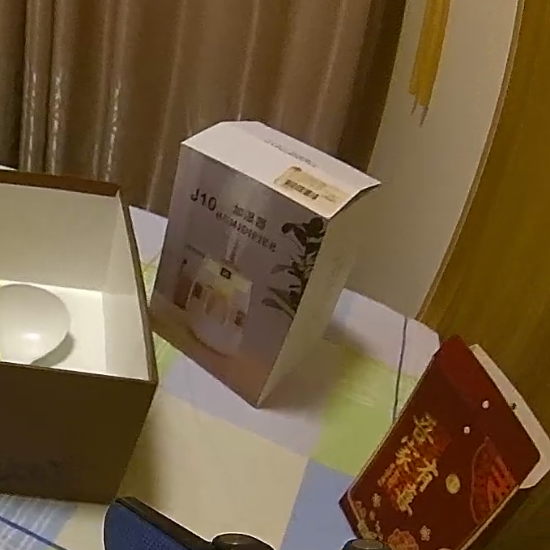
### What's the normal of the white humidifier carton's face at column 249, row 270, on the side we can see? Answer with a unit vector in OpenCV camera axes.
[-0.46, 0.31, -0.83]

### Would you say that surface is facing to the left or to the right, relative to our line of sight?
to the left

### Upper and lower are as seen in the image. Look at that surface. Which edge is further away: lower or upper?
the lower edge

